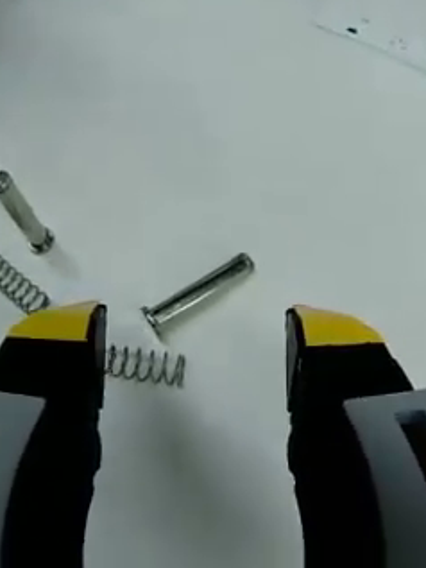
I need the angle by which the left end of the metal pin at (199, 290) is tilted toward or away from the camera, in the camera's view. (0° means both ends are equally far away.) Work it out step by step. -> Ends: left (146, 321); right (250, 257)
Axis, right to left (right, down, forward): [-0.84, 0.54, -0.10]
Result: 4 deg toward.
